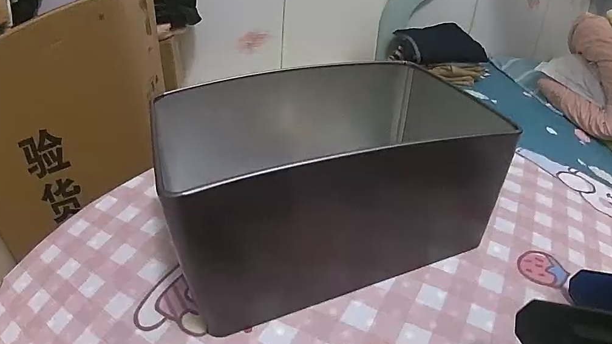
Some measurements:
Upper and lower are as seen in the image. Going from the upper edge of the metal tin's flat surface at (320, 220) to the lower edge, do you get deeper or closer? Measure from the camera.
deeper
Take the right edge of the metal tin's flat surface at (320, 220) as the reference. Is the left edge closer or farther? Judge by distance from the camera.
closer
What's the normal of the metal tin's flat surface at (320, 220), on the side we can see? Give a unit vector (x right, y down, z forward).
(0.38, 0.49, -0.79)
